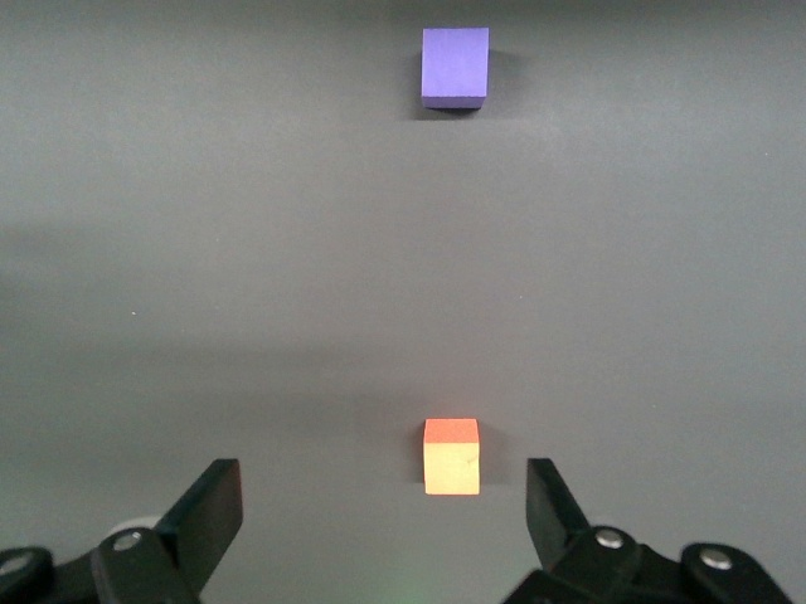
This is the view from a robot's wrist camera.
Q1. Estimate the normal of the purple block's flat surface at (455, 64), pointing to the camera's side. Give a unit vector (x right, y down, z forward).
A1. [-0.13, 0.21, -0.97]

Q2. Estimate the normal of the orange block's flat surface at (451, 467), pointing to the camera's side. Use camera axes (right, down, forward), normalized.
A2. [-0.07, 0.13, -0.99]

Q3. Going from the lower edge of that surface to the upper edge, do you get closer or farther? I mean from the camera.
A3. closer

